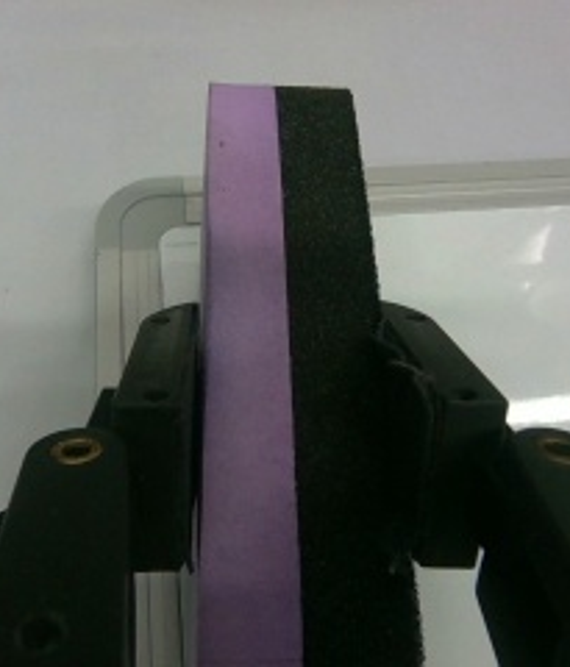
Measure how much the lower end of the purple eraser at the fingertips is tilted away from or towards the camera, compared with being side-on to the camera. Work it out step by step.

Ends: lower x=252, y=665; upper x=242, y=86
Axis, upper to lower (right, down, forward): [0.04, 0.88, -0.47]
Result: 31 degrees towards.

